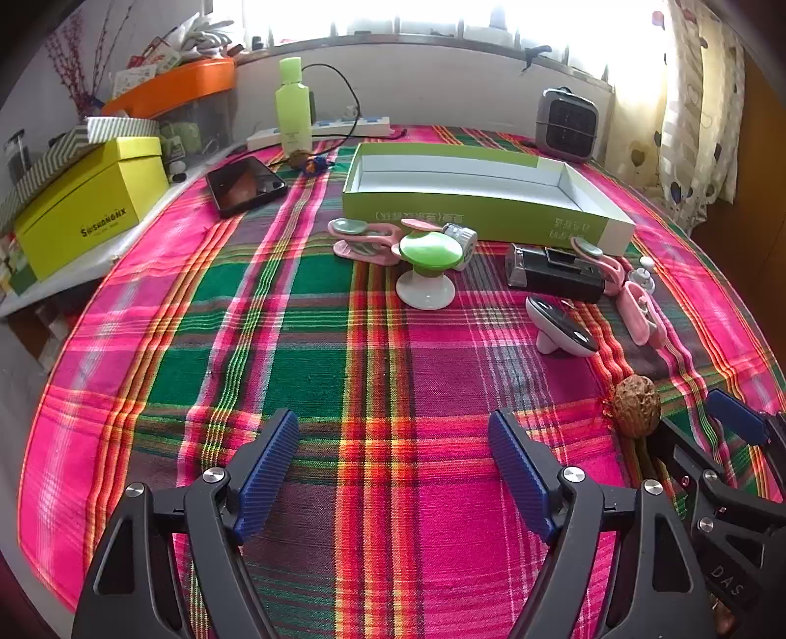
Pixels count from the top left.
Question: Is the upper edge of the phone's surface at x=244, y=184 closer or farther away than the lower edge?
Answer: farther away

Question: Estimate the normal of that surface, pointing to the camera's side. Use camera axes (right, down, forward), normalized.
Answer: x=0.02, y=-0.64, z=-0.77

